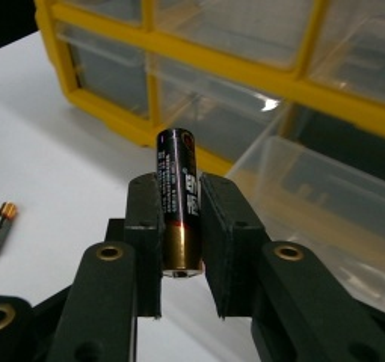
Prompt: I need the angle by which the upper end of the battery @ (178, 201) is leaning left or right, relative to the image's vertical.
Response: left by 4 degrees

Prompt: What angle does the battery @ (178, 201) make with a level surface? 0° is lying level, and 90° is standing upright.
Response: 15 degrees

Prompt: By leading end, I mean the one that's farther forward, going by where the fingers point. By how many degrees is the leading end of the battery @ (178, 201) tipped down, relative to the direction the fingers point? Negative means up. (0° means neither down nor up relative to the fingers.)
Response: -45

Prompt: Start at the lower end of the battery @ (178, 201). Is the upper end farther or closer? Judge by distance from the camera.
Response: farther

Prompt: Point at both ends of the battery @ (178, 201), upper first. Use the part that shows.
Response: (174, 128) and (183, 276)

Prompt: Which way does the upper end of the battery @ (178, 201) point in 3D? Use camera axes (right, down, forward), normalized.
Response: x=-0.08, y=-0.89, z=0.44

